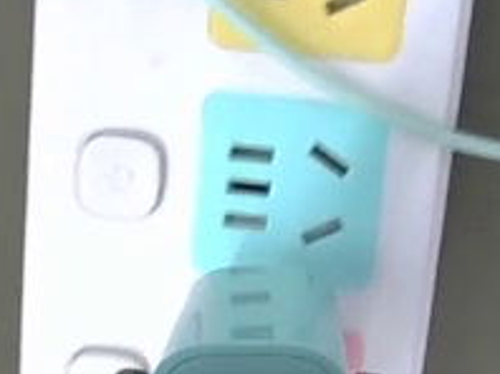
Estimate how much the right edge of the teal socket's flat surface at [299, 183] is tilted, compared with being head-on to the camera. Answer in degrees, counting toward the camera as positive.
2
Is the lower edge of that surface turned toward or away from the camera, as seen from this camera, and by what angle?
Away from the camera by 6°
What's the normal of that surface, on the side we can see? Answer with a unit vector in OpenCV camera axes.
x=-0.08, y=0.11, z=-0.99
